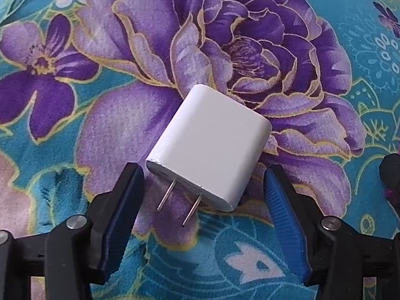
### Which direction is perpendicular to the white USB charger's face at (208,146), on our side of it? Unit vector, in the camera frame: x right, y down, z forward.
(0.13, -0.28, -0.95)

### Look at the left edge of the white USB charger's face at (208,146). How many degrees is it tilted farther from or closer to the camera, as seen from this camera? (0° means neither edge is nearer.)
closer by 10°

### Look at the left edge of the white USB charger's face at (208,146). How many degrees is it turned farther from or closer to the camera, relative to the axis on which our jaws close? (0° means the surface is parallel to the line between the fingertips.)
closer by 7°

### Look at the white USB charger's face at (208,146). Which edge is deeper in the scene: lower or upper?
upper

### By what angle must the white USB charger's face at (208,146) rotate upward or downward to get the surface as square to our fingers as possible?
turn it down by 43°

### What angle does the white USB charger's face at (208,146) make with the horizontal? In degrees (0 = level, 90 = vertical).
6°

